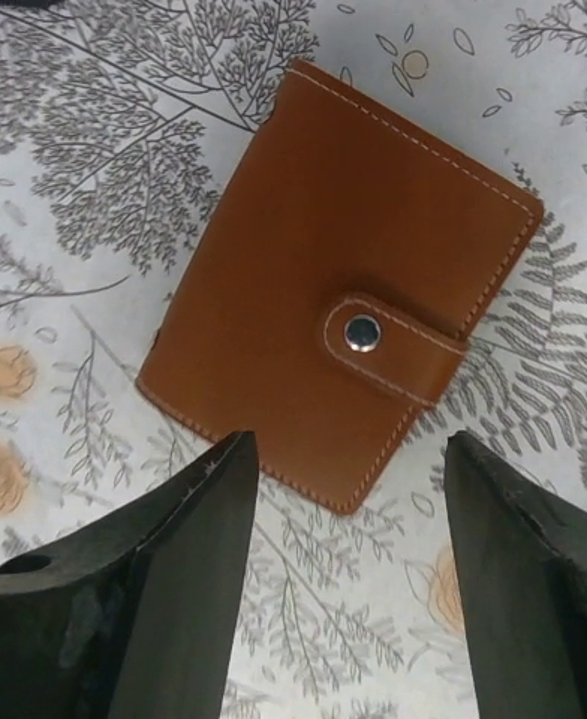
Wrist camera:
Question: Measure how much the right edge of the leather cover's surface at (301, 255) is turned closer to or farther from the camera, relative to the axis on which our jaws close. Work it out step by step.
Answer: Normal (right, down, forward): (-0.18, 0.20, -0.96)
Line between the fingertips: (1.00, -0.01, -0.10)
Result: Closer by 5°.

